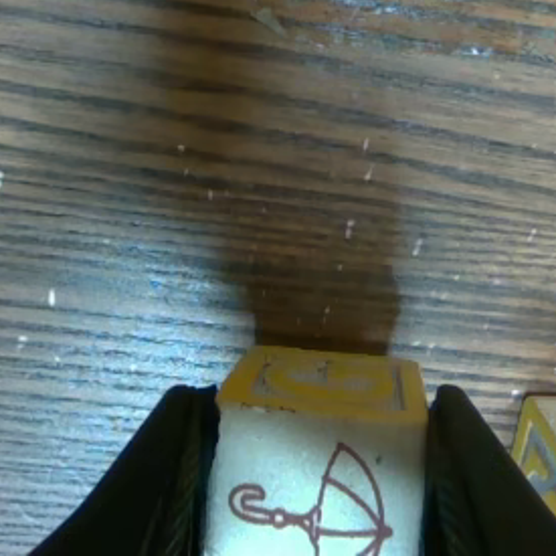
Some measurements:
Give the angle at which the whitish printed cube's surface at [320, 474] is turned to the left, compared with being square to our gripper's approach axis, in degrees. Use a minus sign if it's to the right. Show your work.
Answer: Normal (right, down, forward): (-0.09, 0.02, -1.00)
Fingers: (0.03, -0.55, 0.83)
Result: 4
